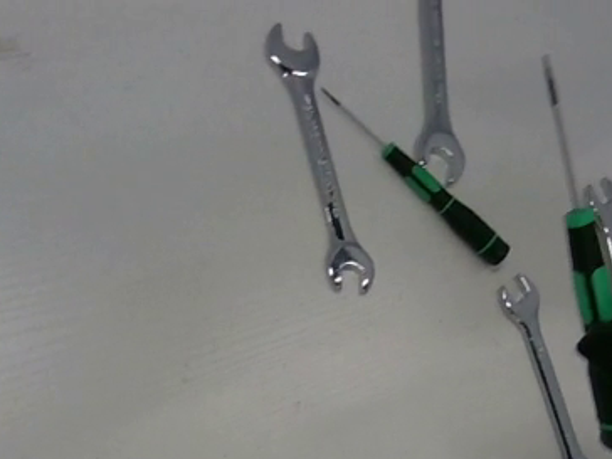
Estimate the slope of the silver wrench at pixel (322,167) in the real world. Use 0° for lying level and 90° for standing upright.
0°
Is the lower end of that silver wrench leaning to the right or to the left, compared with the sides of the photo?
Right
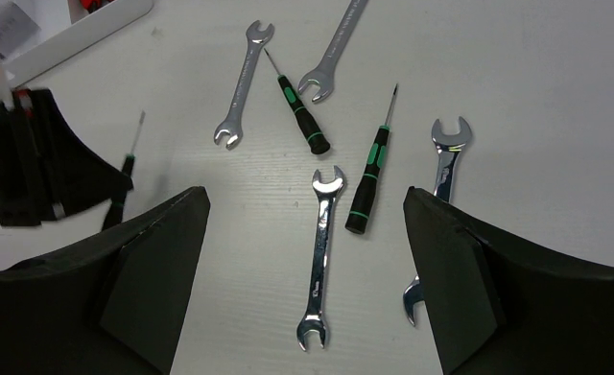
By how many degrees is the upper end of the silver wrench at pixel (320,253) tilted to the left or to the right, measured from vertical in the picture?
Right by 6°
